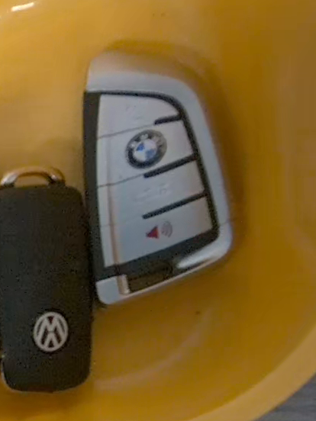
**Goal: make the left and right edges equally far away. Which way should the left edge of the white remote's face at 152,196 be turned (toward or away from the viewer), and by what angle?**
Turn it 3 degrees away from the viewer

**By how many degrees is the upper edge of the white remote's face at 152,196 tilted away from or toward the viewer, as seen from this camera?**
19 degrees away

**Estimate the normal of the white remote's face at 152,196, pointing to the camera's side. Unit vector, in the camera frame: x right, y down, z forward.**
(0.06, -0.31, -0.95)

